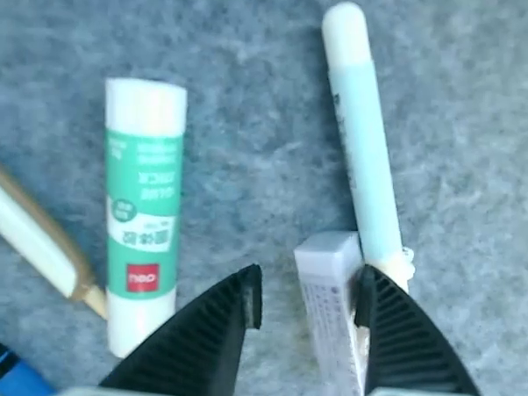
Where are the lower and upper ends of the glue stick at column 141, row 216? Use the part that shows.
column 142, row 356 and column 140, row 79
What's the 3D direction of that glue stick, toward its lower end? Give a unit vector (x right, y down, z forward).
(-0.09, 0.95, 0.30)
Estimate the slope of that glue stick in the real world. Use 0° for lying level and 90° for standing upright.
1 degree.
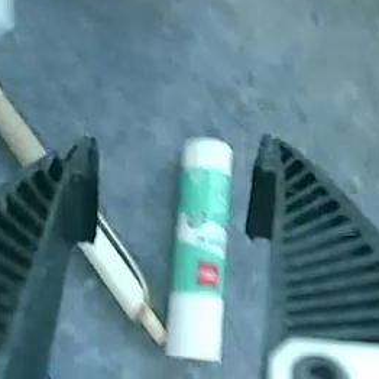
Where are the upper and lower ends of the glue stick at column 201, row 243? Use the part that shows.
column 210, row 137 and column 191, row 360
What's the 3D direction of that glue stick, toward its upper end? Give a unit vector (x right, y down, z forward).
(0.11, -0.97, 0.22)
